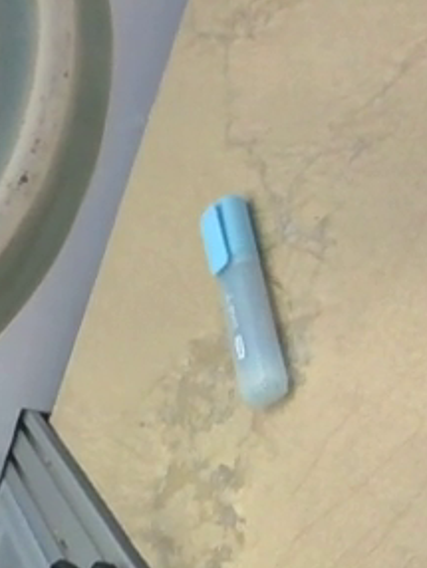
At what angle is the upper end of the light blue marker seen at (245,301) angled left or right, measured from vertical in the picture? 14 deg left
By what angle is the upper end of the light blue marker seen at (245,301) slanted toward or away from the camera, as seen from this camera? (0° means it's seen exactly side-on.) 32 deg away
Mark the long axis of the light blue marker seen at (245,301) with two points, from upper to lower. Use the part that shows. (219,198) and (271,405)
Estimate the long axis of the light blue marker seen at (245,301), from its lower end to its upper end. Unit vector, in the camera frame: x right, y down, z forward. (-0.18, -0.82, 0.54)
